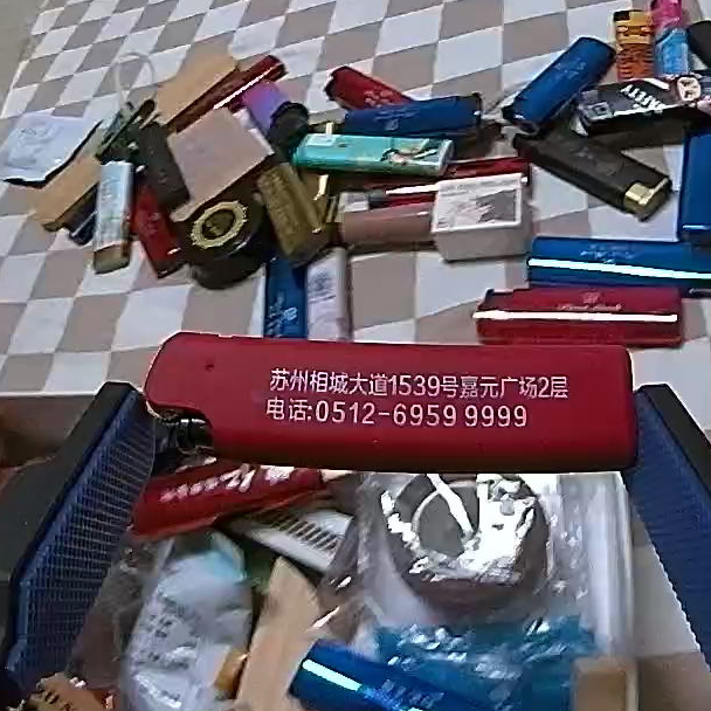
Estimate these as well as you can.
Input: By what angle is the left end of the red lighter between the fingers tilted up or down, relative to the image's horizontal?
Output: 2° up.
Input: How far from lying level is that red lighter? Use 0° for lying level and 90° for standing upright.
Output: 16°.
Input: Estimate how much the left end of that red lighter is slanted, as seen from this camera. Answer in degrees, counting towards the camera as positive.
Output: -2
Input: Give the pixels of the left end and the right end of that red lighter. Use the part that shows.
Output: [142, 394] and [637, 407]
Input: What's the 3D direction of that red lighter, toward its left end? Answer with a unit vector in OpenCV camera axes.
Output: [-1.00, -0.03, 0.07]
